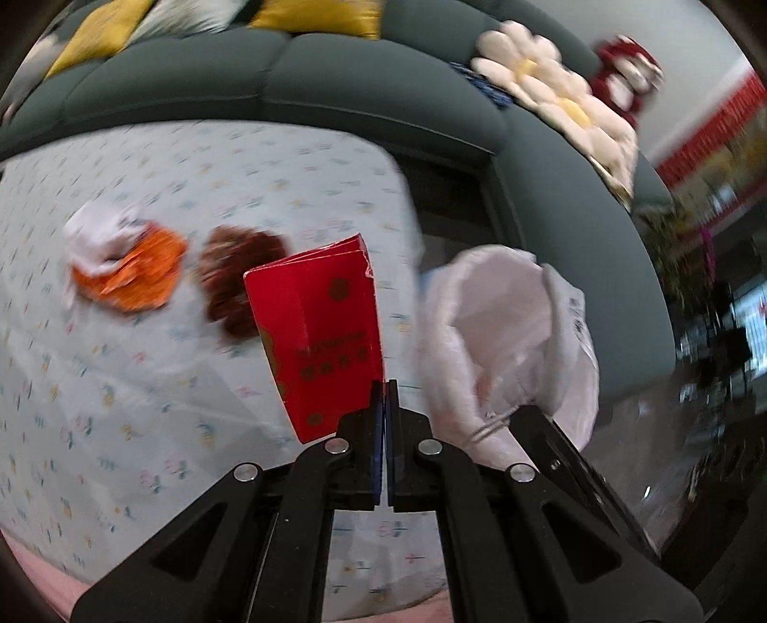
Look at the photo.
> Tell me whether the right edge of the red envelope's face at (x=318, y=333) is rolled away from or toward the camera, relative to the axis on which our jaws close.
away
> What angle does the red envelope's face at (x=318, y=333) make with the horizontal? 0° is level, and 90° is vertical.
42 degrees
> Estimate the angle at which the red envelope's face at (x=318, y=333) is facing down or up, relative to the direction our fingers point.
down by 4 degrees
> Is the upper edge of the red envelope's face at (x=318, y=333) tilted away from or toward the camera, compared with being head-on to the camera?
toward
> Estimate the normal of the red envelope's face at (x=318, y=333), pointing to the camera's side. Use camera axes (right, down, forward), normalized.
x=0.22, y=0.32, z=-0.92
